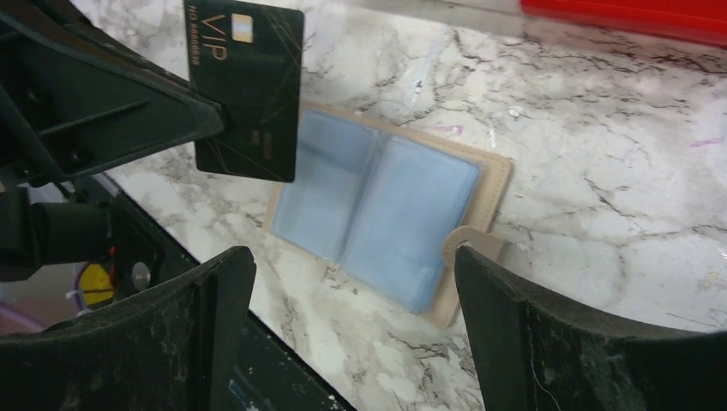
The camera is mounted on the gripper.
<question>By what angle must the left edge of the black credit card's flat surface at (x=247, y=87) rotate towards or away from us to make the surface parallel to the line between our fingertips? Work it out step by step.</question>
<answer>Normal (right, down, forward): [0.00, 0.46, -0.89]
Line between the fingertips: [1.00, -0.01, -0.01]
Result: 0 degrees</answer>
